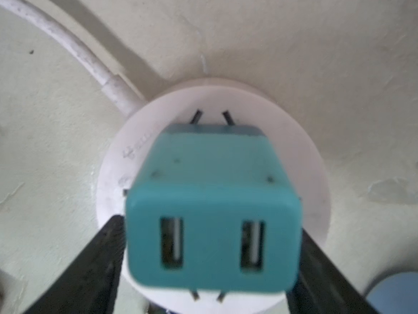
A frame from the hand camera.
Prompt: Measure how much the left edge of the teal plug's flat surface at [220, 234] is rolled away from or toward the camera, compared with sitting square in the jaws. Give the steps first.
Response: Normal (right, down, forward): (-0.01, 0.38, -0.92)
Line between the fingertips: (1.00, -0.01, 0.04)
Result: 3 degrees away

